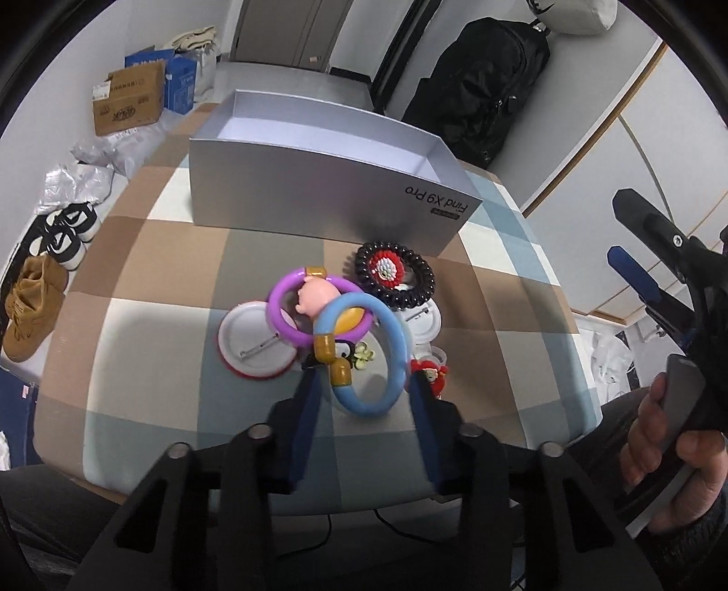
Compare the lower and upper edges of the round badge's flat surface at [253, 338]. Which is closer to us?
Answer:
lower
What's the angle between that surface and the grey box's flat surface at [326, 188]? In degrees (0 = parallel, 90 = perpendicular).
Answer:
89°
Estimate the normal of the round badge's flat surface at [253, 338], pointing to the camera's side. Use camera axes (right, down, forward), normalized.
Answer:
[0.38, -0.52, -0.77]
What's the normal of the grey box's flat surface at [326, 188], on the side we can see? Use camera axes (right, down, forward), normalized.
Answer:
[0.12, 0.84, -0.54]
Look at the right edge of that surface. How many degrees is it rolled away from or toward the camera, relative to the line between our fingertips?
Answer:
6° away
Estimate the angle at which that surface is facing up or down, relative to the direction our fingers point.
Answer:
45° down
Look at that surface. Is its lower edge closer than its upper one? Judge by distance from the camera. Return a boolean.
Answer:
false
